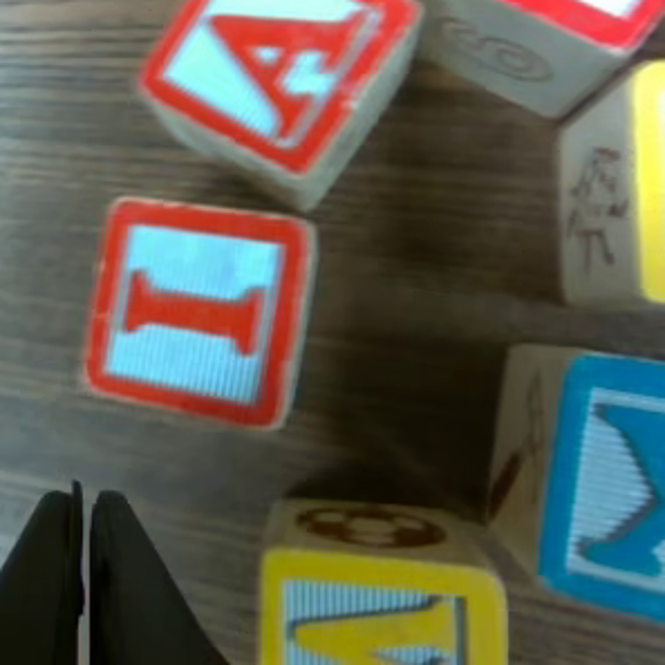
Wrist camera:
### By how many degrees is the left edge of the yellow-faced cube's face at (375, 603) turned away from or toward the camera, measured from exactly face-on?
Toward by 2°.

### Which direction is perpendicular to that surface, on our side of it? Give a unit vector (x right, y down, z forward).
(0.01, 0.03, -1.00)

